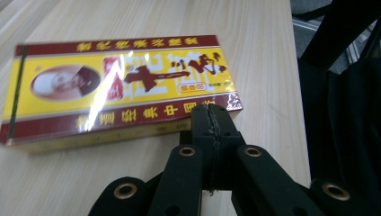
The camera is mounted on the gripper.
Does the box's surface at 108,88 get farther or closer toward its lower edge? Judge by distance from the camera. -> closer
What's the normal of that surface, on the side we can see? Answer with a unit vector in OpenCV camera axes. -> [0.15, -0.40, -0.90]
